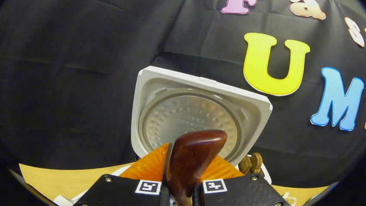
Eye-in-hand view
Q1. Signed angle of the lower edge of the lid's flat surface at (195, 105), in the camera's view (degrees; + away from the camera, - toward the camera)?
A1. 18

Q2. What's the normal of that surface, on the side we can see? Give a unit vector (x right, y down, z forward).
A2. x=-0.17, y=0.29, z=-0.94

